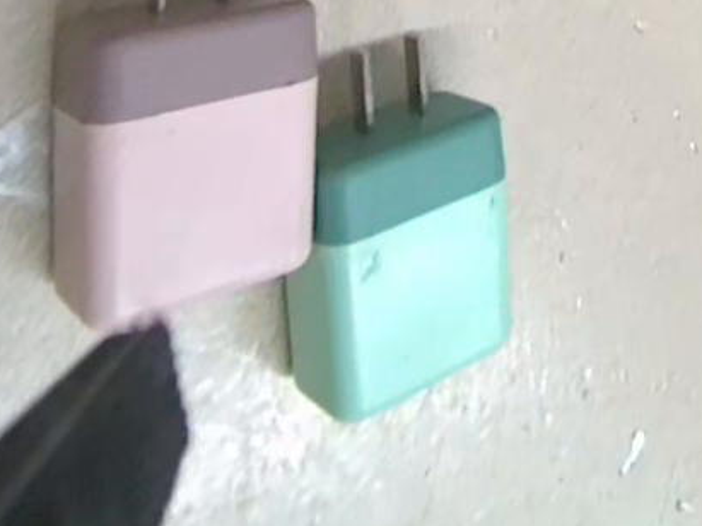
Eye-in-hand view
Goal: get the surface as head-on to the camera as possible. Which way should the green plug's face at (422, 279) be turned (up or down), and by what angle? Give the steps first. Normal (right, down, forward): x=0.47, y=0.29, z=-0.83
Result: Turn it 20 deg up.
